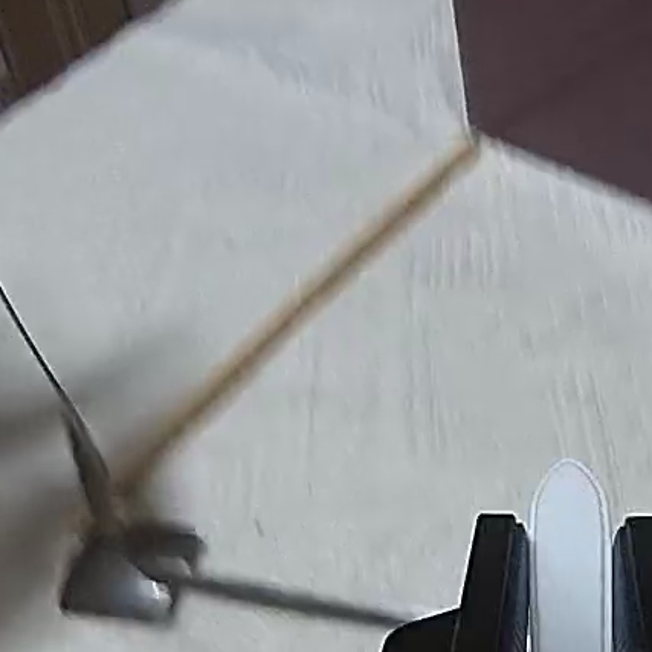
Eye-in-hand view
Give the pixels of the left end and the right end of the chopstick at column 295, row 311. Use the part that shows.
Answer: column 118, row 486 and column 480, row 141
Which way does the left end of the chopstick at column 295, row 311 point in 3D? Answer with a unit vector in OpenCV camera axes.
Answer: (-0.65, 0.63, -0.42)
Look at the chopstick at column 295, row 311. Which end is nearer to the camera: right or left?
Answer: Left
